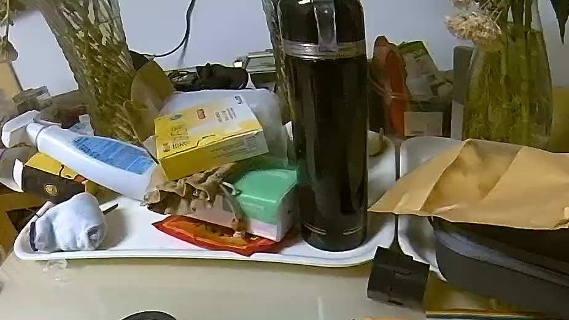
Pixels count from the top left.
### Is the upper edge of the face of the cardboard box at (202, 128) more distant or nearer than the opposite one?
More distant

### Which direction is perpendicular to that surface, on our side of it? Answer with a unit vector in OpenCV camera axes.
(-0.16, -0.85, -0.51)

